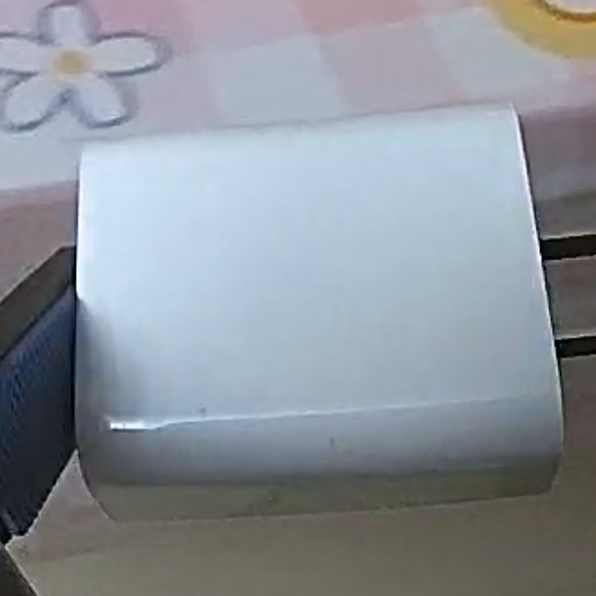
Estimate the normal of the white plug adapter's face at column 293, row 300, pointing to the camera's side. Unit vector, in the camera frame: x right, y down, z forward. x=-0.06, y=-0.36, z=-0.93
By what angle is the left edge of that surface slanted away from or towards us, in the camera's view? 4° away
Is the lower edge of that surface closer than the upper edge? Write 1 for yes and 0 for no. 1
